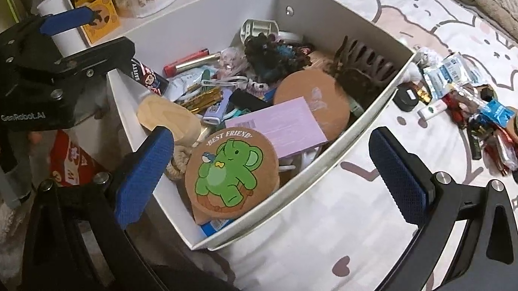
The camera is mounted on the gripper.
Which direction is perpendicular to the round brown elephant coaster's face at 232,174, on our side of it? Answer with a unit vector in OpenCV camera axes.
x=-0.34, y=-0.45, z=-0.83
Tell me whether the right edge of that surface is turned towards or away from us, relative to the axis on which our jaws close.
Towards us
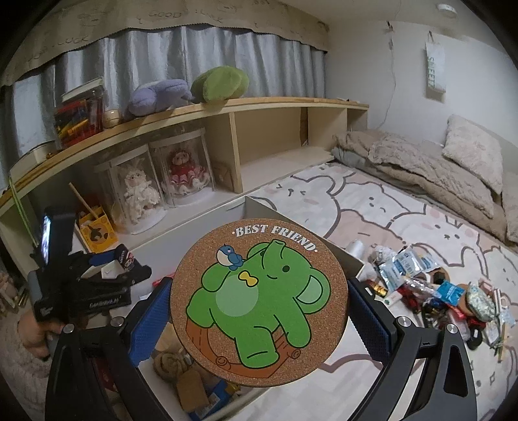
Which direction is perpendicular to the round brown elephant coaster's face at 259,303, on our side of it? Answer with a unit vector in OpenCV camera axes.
x=-0.01, y=-0.63, z=-0.78
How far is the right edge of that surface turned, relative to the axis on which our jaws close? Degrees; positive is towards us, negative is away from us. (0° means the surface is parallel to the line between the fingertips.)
1
